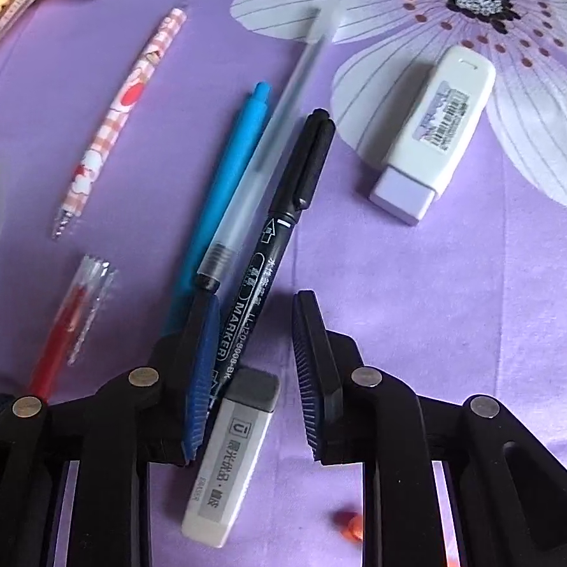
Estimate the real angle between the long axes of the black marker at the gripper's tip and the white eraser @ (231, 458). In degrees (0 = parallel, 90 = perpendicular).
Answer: 5°.
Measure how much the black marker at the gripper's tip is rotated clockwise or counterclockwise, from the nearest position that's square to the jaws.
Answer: CW by 25°.
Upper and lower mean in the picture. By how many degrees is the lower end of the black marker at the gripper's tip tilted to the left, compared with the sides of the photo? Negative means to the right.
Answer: 22
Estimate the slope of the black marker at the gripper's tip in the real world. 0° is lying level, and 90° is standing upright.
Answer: 1°.
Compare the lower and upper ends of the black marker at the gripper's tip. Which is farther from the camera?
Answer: Upper.
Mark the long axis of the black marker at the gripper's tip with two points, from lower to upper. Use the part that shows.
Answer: (198, 428) and (324, 109)
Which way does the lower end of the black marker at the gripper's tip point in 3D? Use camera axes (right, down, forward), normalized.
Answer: (-0.35, 0.93, -0.12)
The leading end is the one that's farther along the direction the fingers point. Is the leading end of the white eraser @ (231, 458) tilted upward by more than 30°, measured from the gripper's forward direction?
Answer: Yes.
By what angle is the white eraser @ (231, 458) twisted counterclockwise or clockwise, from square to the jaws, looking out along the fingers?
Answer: CW by 20°.
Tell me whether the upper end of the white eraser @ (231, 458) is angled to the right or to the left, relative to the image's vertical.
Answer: Right.
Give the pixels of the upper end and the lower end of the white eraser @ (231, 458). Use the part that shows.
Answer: (260, 369) and (200, 544)
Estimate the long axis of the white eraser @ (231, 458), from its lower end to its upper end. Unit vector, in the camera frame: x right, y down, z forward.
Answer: (0.28, -0.95, 0.16)
